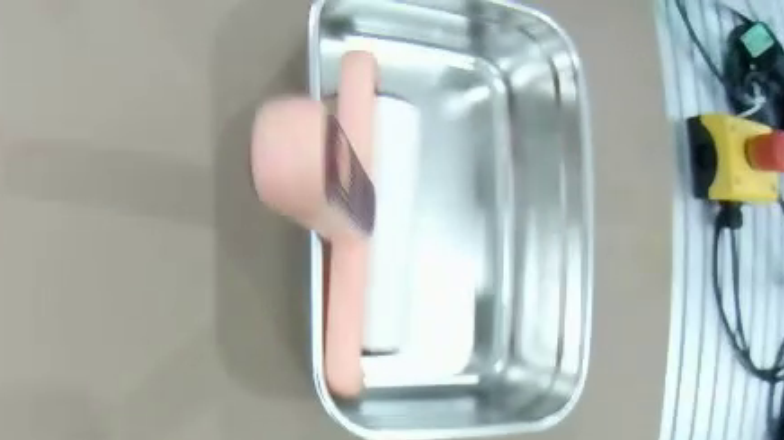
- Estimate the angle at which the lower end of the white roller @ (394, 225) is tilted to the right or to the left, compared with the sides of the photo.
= 3° to the left.
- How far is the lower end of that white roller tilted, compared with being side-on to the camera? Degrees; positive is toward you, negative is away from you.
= 7
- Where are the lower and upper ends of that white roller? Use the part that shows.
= (384, 354) and (399, 96)
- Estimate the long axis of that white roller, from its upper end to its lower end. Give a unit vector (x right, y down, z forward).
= [-0.07, 0.99, -0.12]
